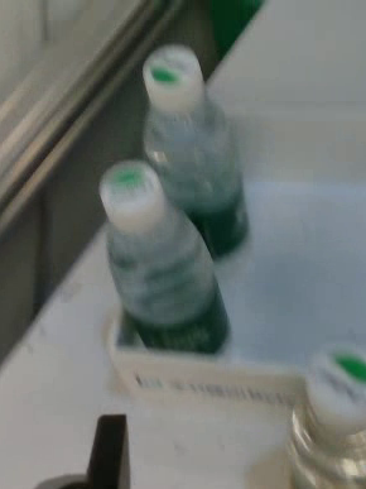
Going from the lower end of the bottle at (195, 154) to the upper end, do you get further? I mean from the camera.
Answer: No
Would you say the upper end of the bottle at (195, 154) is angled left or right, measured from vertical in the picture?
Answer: Left
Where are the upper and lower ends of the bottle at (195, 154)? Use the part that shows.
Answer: (159, 49) and (229, 253)
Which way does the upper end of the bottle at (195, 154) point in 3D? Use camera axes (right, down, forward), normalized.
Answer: [-0.28, -0.69, -0.67]
